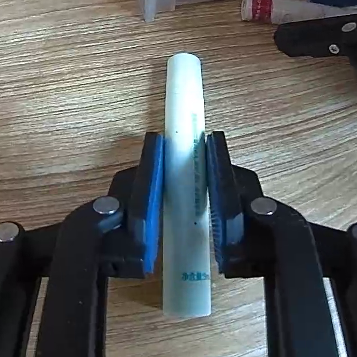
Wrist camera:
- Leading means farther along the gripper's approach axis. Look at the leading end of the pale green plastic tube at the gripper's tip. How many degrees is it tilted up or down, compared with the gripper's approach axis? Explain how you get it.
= Ends: upper (185,53); lower (187,319)
Axis, lower to upper (right, down, forward): [0.01, -0.94, 0.34]
Fingers: [0.01, -0.58, 0.81]
Result: up by 35 deg
